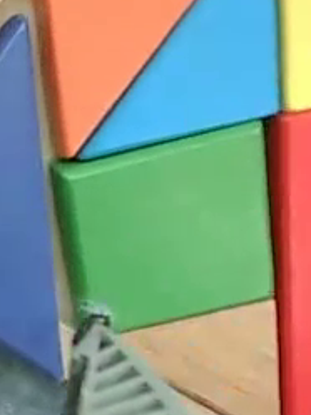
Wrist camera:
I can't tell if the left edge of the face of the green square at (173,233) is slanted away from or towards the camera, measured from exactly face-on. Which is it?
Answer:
Towards.
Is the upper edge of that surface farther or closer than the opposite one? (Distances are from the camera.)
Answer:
Closer.
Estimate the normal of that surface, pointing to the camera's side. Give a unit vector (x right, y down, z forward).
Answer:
x=0.39, y=0.33, z=-0.86
